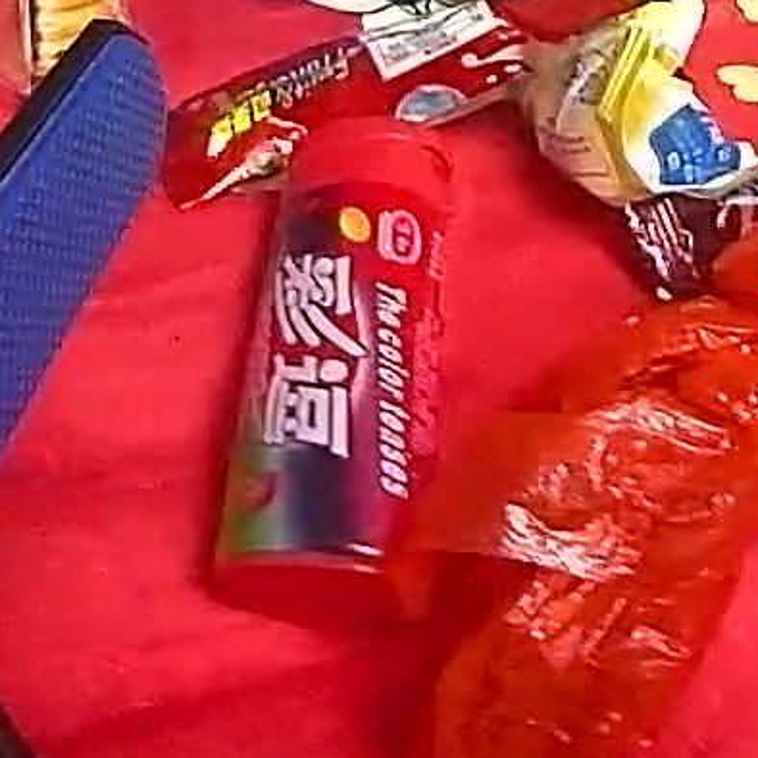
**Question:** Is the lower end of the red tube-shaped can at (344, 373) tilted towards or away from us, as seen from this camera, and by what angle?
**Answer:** towards by 33°

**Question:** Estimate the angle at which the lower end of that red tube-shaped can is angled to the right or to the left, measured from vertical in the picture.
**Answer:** left by 9°

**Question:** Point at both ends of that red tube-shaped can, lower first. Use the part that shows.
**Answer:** (309, 625) and (385, 119)

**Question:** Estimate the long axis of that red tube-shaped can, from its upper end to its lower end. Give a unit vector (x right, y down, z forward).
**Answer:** x=-0.12, y=0.84, z=-0.52

